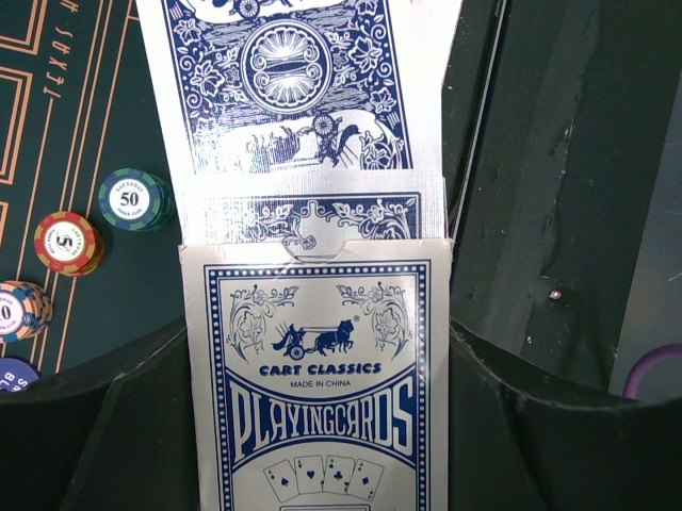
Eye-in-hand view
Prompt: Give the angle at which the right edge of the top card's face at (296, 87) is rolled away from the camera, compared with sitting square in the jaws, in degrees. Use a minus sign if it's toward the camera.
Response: 1

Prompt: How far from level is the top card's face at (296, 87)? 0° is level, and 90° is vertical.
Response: 2 deg.

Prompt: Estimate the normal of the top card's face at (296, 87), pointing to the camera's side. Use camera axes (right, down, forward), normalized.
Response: [0.00, 0.05, -1.00]

